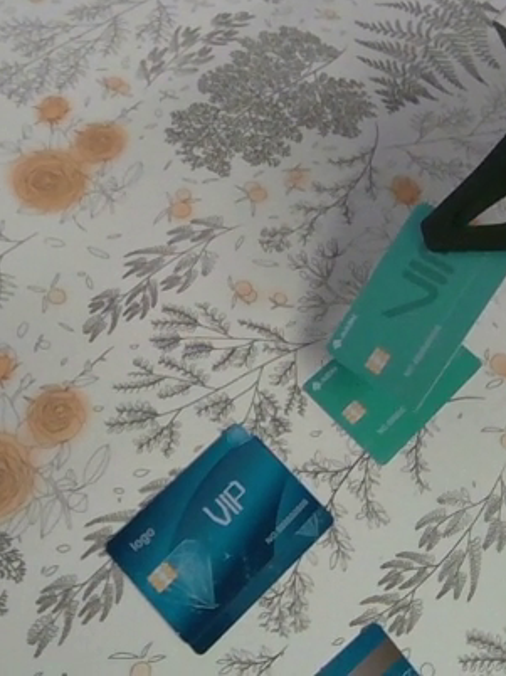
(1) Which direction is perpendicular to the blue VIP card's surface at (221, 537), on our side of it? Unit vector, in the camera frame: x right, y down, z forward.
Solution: [0.18, -0.46, -0.87]
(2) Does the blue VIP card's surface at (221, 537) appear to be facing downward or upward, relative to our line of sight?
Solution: Upward.
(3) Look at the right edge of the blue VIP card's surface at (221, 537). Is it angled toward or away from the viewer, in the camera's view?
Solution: Away from the viewer.
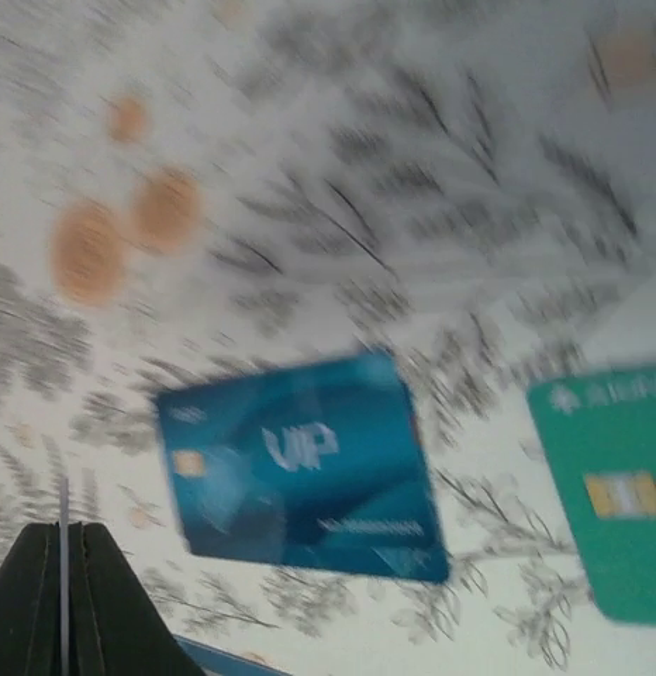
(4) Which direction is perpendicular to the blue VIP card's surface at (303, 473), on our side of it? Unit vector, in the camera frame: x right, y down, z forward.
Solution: [-0.41, 0.09, -0.91]
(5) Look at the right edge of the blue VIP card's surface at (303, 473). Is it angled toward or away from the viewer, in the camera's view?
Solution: Toward the viewer.
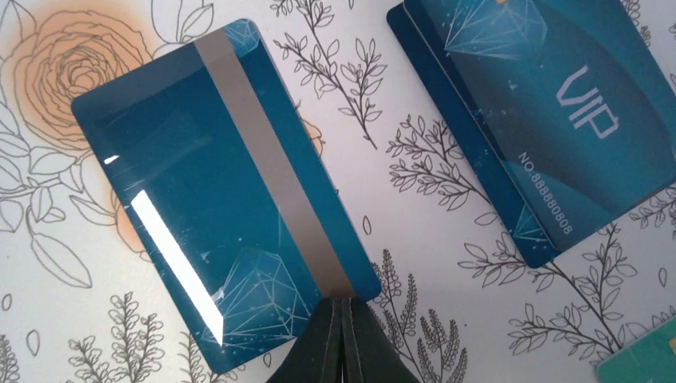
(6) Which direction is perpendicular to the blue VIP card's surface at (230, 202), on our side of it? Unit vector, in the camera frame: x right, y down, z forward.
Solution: [0.05, 0.02, -1.00]
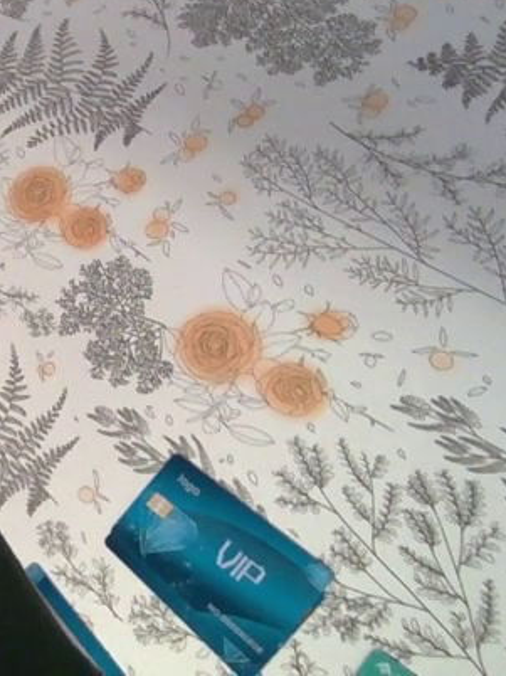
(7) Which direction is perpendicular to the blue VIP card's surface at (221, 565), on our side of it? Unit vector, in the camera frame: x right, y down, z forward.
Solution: [-0.01, -0.31, -0.95]
